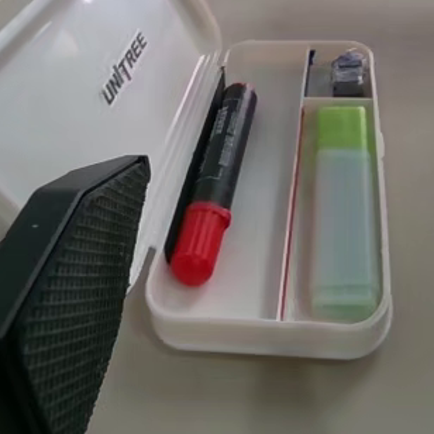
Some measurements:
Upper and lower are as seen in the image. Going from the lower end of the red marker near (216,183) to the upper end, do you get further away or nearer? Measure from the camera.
further away

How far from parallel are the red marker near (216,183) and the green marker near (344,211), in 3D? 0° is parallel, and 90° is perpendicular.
2 degrees

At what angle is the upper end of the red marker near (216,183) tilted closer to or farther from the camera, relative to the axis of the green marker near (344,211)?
0 degrees

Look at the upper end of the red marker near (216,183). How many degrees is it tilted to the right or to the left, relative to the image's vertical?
15 degrees right

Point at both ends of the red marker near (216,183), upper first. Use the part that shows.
(242,84) and (188,285)

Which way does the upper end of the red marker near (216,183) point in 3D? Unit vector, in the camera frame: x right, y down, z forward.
x=0.18, y=-0.75, z=0.64

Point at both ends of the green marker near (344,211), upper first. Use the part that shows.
(343,106) and (345,321)

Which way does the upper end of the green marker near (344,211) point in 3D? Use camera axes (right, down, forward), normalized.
x=0.15, y=-0.75, z=0.64

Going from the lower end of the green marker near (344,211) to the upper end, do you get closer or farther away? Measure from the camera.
farther away

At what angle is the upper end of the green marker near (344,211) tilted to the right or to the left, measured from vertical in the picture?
1 degree left

